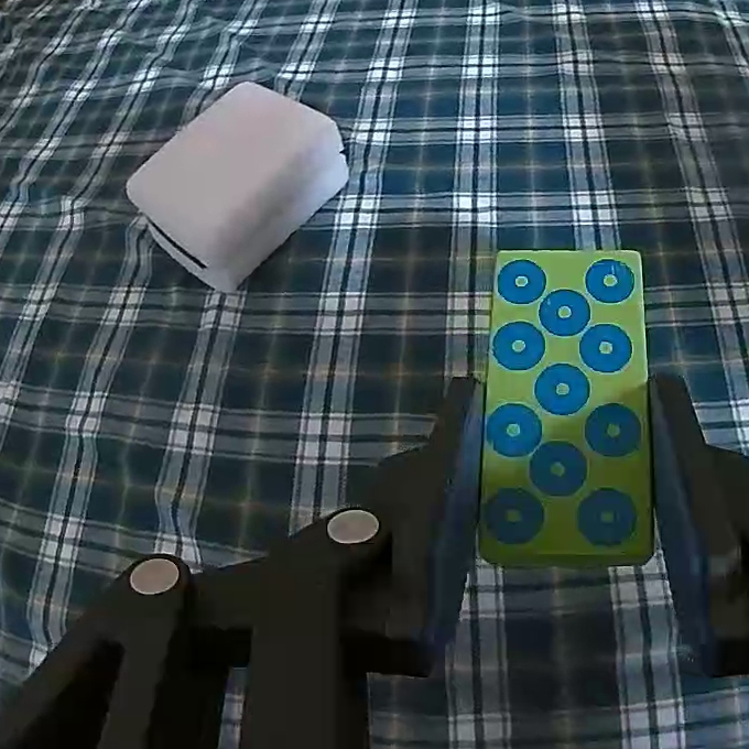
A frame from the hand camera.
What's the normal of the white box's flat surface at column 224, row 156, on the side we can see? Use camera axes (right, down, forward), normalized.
[-0.12, -0.39, -0.91]

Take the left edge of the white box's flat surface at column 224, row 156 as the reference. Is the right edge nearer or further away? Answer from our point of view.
nearer

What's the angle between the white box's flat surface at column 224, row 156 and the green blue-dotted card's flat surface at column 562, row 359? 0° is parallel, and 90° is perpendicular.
7 degrees

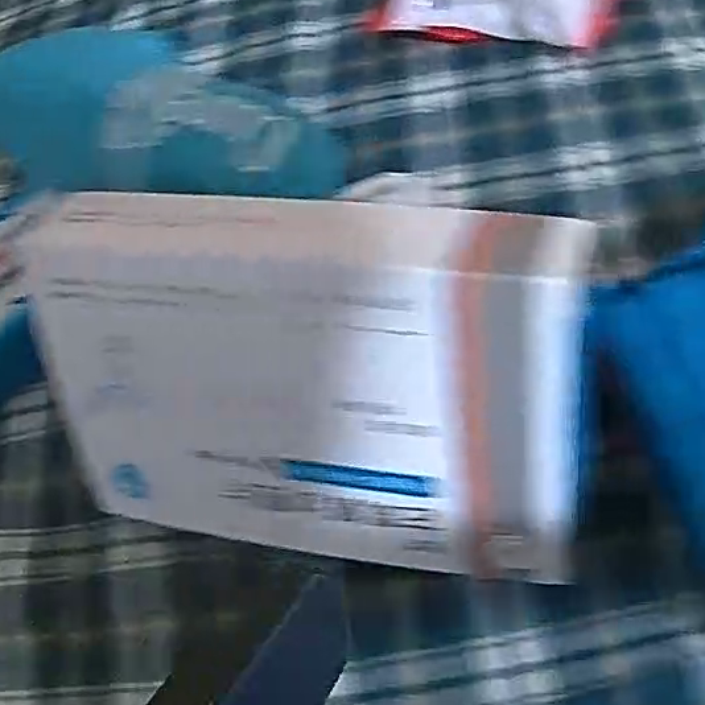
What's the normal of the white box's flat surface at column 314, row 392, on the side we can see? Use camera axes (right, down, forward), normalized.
[-0.34, 0.54, -0.77]

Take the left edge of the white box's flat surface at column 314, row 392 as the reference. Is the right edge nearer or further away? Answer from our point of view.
nearer

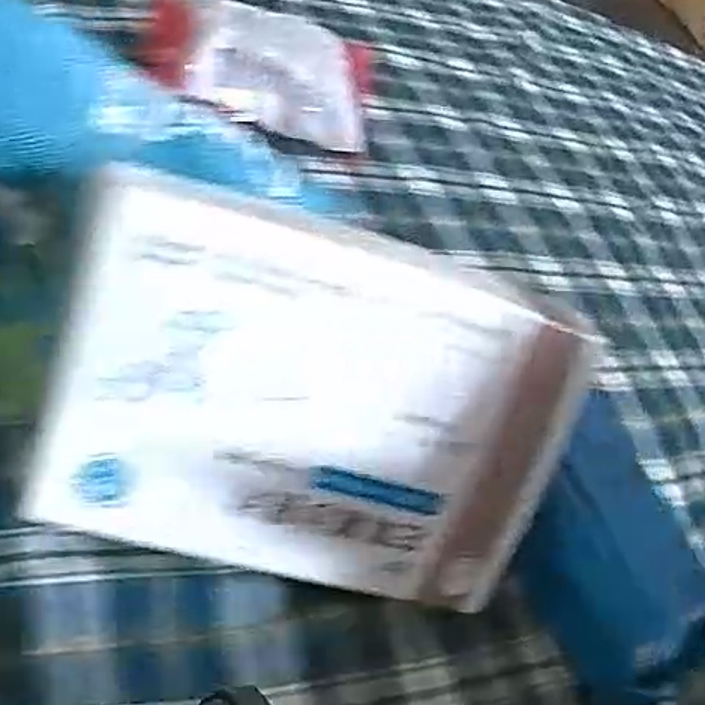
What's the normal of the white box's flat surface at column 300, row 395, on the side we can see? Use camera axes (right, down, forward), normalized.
[0.28, 0.38, -0.88]

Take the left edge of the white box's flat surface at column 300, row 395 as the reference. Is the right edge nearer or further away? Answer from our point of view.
further away

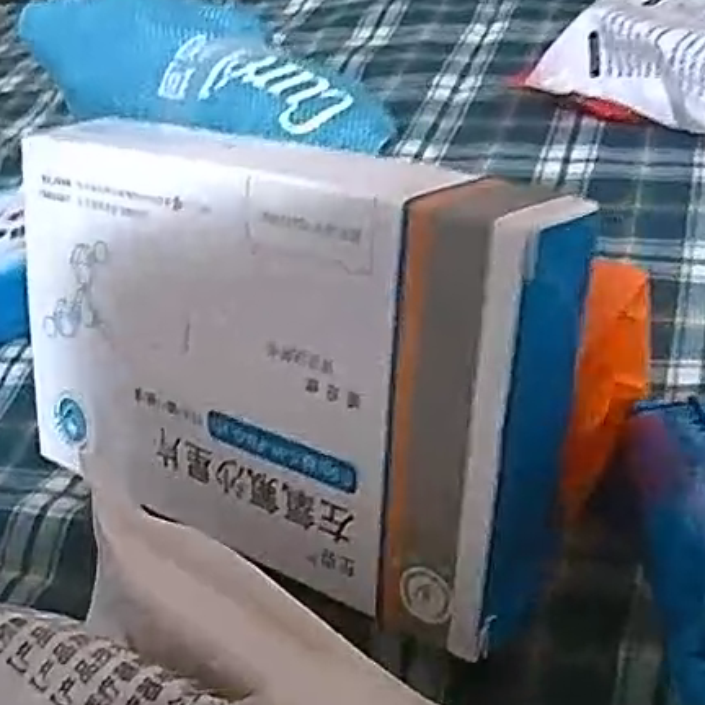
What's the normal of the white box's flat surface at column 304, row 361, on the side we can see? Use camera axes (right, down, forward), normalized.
[-0.61, 0.24, -0.76]

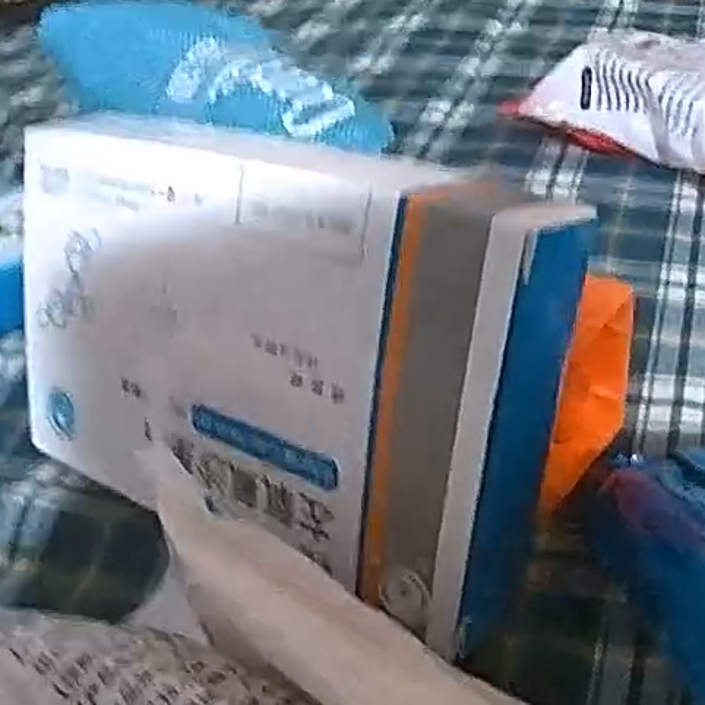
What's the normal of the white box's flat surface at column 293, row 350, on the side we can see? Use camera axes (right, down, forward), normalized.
[-0.60, 0.19, -0.78]

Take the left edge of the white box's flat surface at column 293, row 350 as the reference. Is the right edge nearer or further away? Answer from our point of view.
nearer

